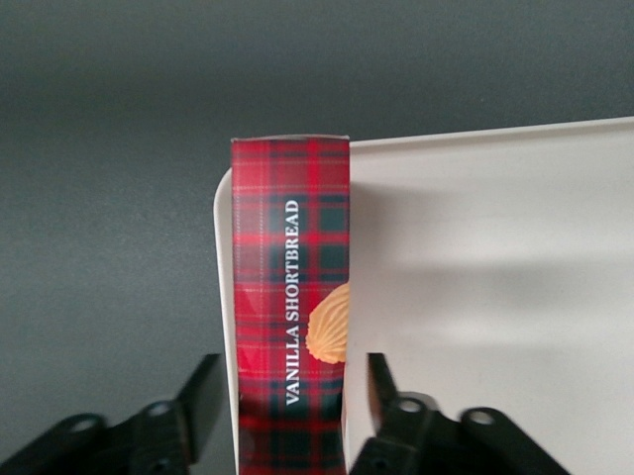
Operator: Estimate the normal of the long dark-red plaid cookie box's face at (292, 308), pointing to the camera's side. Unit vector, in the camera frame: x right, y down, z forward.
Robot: x=-0.01, y=-0.04, z=-1.00
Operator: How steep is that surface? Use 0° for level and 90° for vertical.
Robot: 3°.
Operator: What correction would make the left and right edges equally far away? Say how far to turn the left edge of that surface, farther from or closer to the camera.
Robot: Turn it closer to the camera by 4°.
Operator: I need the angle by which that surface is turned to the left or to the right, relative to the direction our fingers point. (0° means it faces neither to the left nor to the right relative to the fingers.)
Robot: Left by 1°.
